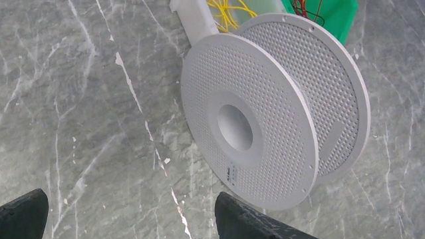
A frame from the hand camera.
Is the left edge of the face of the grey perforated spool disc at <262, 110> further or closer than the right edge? further
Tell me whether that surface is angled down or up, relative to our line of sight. down
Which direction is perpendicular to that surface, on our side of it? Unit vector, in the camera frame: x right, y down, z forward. (-0.77, 0.39, -0.50)
